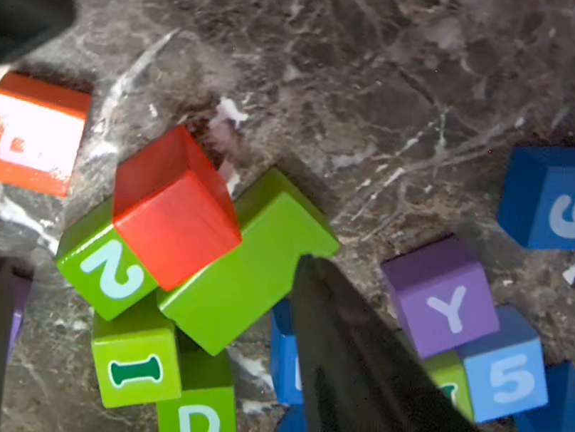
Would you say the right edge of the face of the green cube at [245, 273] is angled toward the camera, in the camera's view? no
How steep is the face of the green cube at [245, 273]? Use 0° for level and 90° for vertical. 2 degrees
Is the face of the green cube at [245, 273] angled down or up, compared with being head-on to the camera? down
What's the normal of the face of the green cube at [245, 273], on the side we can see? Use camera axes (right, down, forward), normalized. [0.28, 0.55, -0.79]
